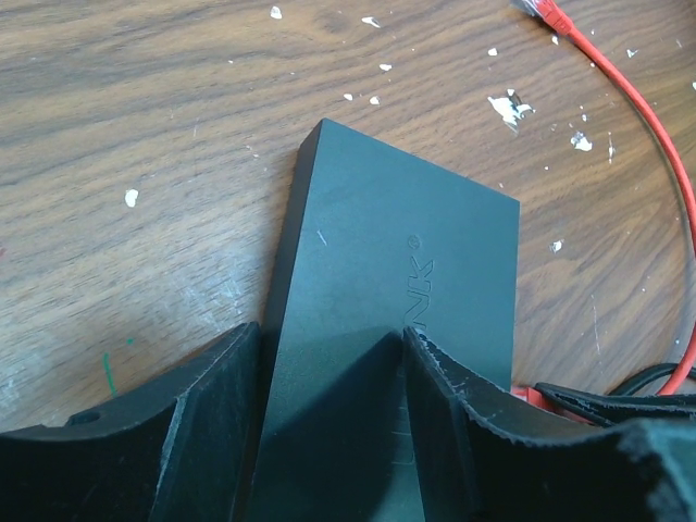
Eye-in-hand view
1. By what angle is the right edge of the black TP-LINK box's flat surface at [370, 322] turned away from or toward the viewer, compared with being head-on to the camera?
28 deg away
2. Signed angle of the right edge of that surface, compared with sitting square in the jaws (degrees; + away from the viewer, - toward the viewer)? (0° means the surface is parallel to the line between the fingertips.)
25
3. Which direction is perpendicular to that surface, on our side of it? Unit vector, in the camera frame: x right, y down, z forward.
(0.42, -0.19, -0.89)
